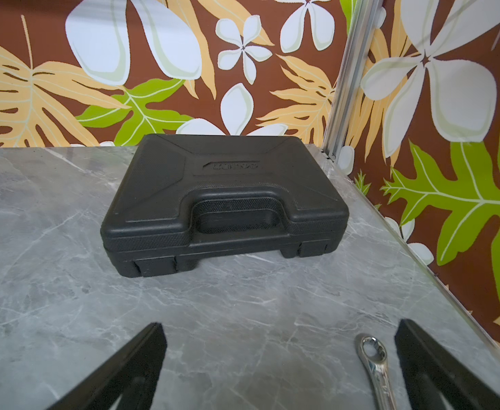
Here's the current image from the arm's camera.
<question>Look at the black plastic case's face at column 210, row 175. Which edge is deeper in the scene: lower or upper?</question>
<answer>The upper edge.</answer>
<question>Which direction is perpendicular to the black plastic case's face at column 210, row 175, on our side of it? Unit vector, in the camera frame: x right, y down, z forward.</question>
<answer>[0.05, -0.78, -0.62]</answer>
